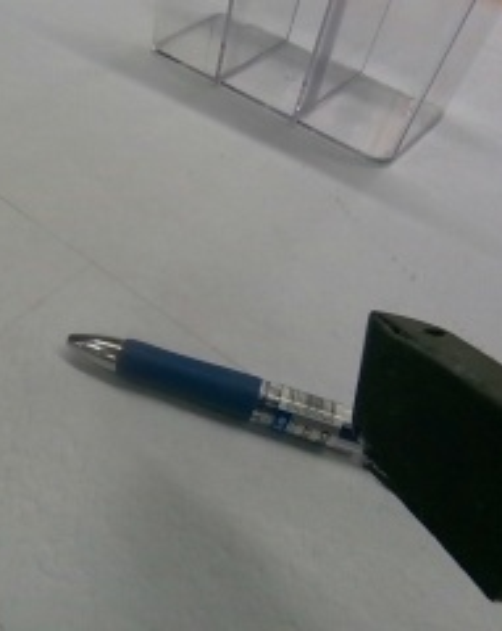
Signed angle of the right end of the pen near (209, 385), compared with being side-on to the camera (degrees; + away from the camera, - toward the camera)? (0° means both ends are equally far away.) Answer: 0
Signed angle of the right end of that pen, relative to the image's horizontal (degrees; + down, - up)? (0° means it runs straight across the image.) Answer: 18
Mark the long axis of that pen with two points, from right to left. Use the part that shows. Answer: (364, 435) and (68, 339)
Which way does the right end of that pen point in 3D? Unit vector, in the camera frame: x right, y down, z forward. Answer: [0.96, 0.29, 0.04]
